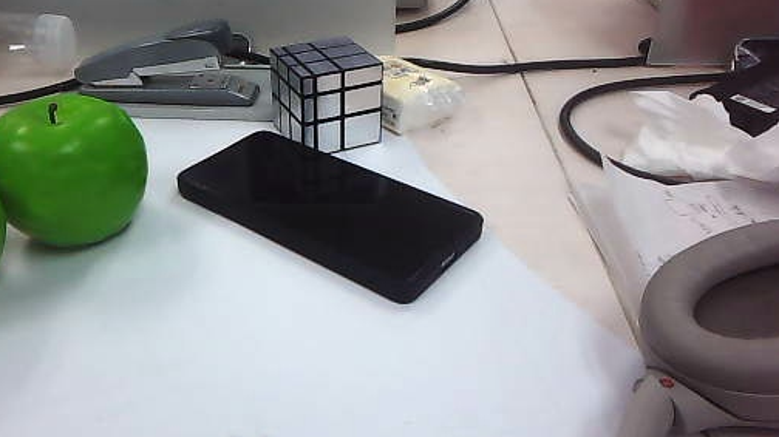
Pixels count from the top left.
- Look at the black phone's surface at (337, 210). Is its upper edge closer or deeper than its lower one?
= deeper
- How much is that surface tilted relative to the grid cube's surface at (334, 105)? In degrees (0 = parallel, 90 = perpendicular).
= 88°
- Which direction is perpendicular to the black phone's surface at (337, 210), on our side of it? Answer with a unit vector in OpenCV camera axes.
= [0.03, -0.82, -0.58]
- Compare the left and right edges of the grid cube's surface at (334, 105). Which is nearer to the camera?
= left
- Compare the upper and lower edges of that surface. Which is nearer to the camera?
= upper
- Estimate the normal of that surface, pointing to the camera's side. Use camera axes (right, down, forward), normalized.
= [0.47, 0.50, -0.73]
